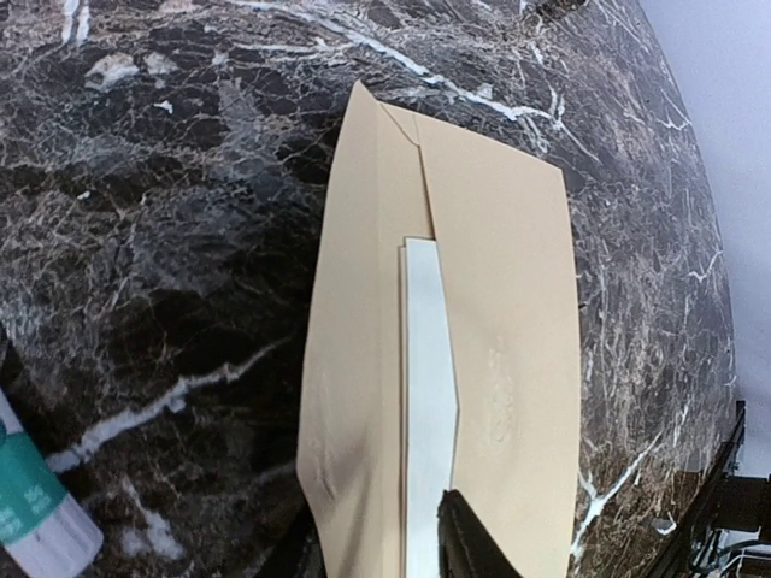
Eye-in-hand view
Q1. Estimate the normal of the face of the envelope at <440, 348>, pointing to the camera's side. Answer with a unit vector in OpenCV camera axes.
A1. (0.53, -0.13, -0.84)

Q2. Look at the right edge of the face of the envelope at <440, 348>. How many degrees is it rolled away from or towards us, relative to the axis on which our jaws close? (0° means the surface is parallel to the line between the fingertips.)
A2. away from us by 32 degrees

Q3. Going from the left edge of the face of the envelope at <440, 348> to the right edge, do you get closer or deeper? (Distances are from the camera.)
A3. deeper

